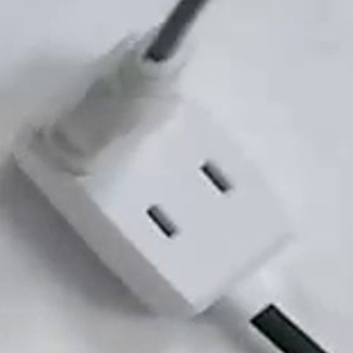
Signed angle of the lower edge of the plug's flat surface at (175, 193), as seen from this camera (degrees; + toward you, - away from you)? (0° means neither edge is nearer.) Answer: 0
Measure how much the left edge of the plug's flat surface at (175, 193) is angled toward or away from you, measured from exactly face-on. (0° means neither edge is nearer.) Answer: Toward by 16°.
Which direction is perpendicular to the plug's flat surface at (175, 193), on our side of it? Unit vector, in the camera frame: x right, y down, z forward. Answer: (0.27, -0.01, -0.96)
